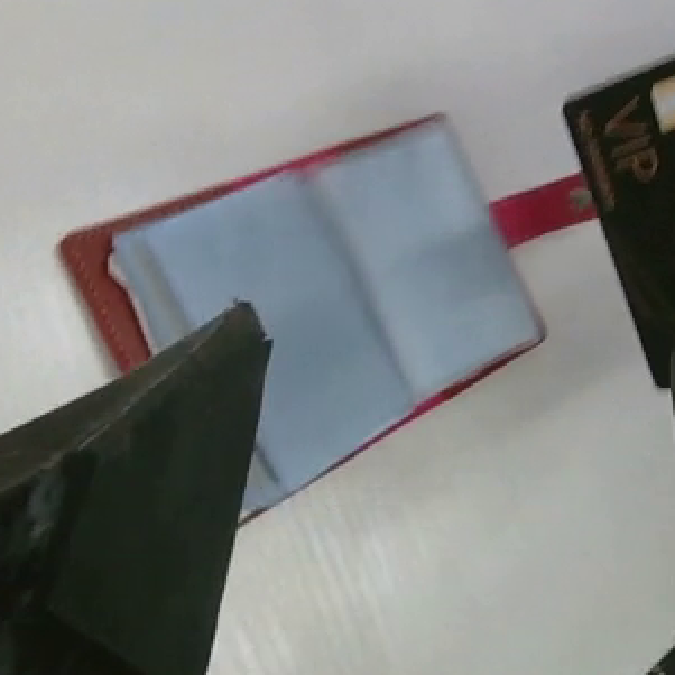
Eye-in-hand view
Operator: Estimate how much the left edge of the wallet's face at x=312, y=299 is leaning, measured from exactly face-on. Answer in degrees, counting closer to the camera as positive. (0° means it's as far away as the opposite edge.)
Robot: 25
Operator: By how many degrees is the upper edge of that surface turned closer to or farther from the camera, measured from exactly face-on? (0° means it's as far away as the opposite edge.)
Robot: 16° farther
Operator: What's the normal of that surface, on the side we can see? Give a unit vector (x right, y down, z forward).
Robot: (0.43, -0.21, -0.88)
